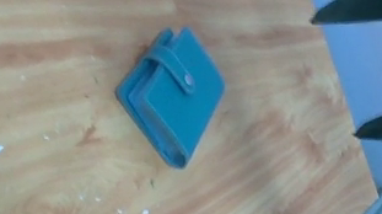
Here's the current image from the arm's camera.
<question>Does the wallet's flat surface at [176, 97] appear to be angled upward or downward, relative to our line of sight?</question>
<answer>Up</answer>
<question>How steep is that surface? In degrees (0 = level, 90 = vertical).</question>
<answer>2°</answer>
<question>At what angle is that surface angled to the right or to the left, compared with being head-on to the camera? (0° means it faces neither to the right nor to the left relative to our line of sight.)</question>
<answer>Right by 53°</answer>
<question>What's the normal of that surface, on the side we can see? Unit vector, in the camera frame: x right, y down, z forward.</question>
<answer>[0.78, -0.28, -0.56]</answer>
